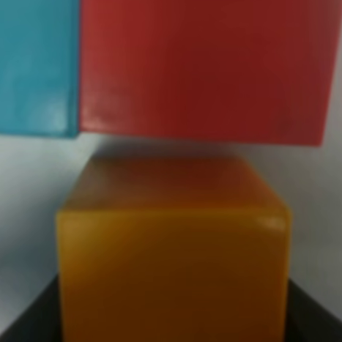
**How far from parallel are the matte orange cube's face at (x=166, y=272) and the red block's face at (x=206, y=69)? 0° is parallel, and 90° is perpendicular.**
8 degrees

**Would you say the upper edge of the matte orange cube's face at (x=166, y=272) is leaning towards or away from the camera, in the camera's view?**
towards

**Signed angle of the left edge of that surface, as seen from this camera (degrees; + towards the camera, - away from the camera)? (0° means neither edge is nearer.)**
2

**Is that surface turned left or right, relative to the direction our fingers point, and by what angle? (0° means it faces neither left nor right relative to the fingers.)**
left by 3 degrees

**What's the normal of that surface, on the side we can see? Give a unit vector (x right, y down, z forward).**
(0.04, 0.35, -0.94)

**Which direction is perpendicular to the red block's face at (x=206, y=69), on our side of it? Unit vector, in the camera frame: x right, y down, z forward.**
(0.06, 0.21, -0.98)

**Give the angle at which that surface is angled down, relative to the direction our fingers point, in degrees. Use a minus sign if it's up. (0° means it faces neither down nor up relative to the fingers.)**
-11

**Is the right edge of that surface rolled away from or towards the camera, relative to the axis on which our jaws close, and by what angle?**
towards by 2 degrees

